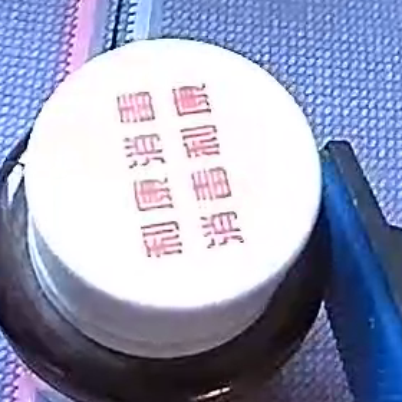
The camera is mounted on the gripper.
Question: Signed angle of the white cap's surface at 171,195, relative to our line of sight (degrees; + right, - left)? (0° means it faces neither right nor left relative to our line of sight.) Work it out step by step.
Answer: Normal (right, down, forward): x=0.11, y=-0.34, z=-0.93
Result: 5

